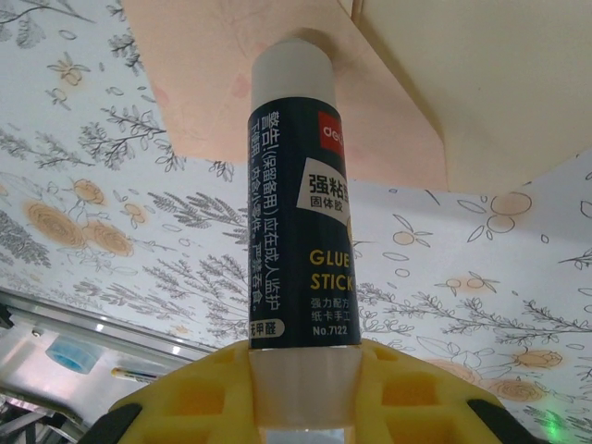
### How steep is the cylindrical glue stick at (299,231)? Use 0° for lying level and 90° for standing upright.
53 deg

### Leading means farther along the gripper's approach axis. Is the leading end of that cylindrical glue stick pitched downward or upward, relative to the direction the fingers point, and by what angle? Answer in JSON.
{"direction": "up", "degrees": 51}

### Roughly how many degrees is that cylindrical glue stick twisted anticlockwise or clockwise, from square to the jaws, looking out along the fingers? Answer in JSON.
{"direction": "anticlockwise", "degrees": 3}

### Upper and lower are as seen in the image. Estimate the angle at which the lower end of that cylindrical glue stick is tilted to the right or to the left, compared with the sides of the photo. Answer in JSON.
{"direction": "right", "degrees": 3}

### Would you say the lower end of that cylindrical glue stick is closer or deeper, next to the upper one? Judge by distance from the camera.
closer

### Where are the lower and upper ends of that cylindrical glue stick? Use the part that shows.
(310,429) and (288,39)

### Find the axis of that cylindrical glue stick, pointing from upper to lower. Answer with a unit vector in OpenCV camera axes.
x=0.05, y=0.97, z=-0.24

